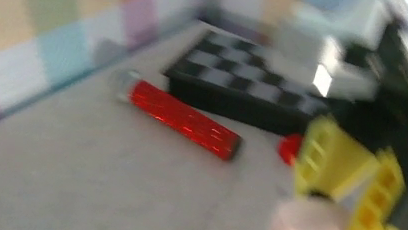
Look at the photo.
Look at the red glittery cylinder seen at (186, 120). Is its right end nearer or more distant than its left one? nearer
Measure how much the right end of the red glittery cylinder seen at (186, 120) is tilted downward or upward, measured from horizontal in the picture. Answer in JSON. {"direction": "down", "degrees": 32}
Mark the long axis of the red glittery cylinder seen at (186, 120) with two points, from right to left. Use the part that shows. (237, 152) and (132, 87)
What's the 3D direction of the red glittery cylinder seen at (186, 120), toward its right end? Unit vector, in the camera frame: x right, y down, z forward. (0.76, 0.44, -0.48)
